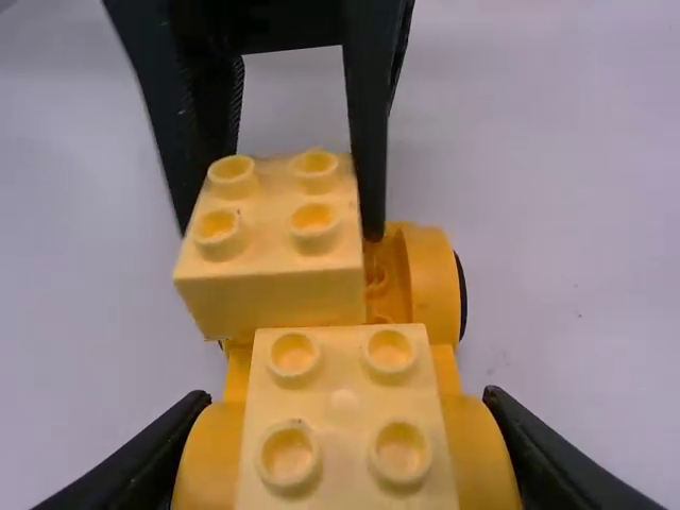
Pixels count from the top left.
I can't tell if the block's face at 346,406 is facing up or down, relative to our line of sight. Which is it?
Up.

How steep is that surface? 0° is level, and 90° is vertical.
1 deg.

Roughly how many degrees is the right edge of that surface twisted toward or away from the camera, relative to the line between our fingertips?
Toward by 1 deg.

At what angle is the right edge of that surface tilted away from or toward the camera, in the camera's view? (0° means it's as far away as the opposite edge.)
Toward by 1 deg.

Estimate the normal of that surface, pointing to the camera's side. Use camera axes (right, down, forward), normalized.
[-0.03, -0.67, -0.74]

